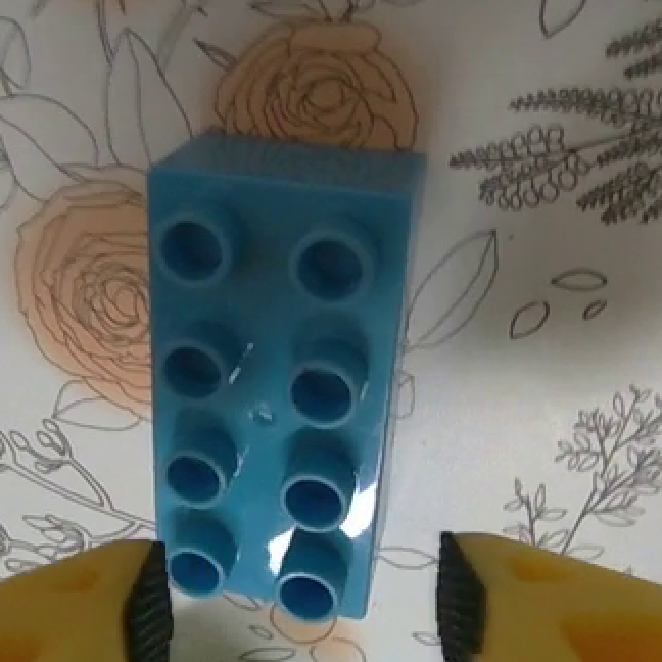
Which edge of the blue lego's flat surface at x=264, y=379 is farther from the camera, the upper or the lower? Lower.
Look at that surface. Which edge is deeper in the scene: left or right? Left.
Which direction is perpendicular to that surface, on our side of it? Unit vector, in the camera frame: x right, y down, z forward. x=-0.18, y=0.43, z=-0.89
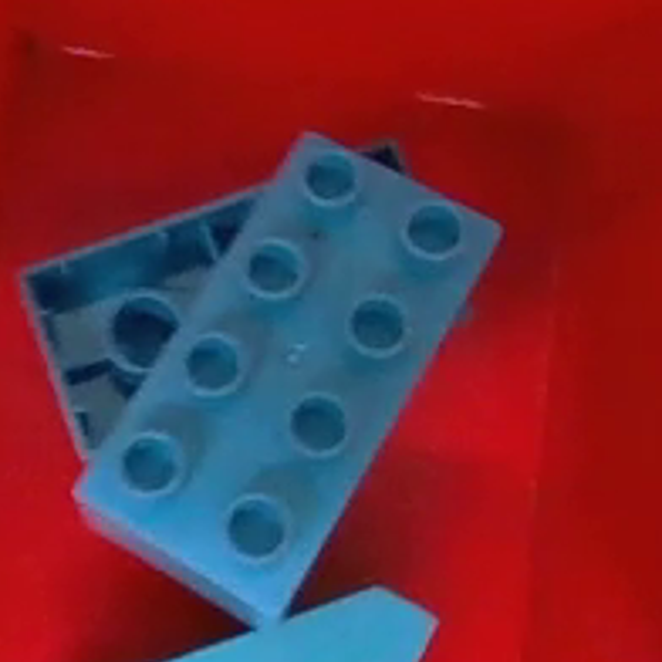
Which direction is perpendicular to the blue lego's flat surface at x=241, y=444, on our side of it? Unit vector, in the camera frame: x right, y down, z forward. x=0.16, y=-0.24, z=-0.96
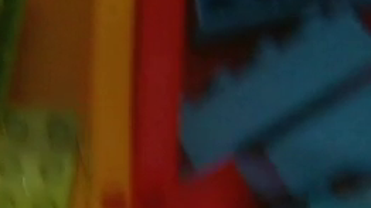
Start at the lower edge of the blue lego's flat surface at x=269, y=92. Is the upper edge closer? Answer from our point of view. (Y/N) N
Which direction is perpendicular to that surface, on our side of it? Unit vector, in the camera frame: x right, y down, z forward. x=0.16, y=-0.31, z=-0.94
